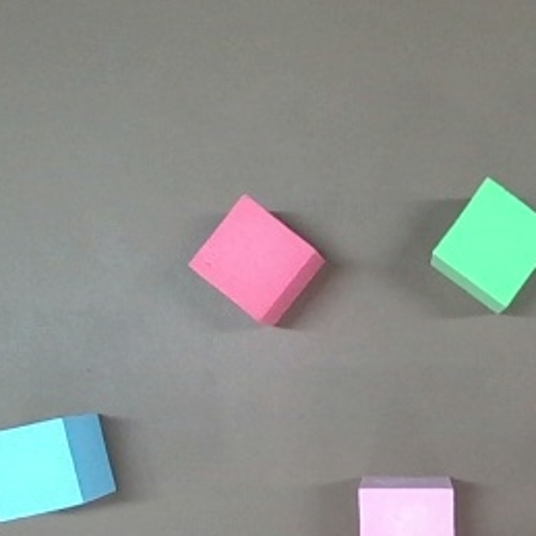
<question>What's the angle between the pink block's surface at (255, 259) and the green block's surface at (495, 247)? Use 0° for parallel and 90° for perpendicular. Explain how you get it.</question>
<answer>Normal (right, down, forward): x=-0.16, y=-0.13, z=-0.98
Other normal: x=-0.14, y=-0.10, z=-0.98
Result: 2°</answer>
